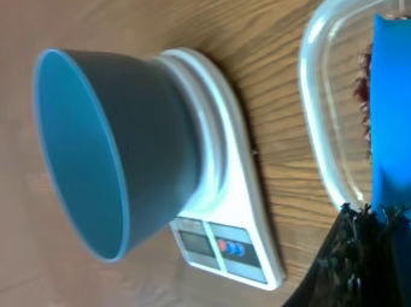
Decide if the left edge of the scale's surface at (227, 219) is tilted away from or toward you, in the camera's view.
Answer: Away from me
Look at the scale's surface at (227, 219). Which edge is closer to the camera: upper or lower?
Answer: The upper edge
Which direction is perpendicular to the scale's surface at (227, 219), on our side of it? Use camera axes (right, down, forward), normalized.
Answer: (-0.81, 0.37, -0.45)
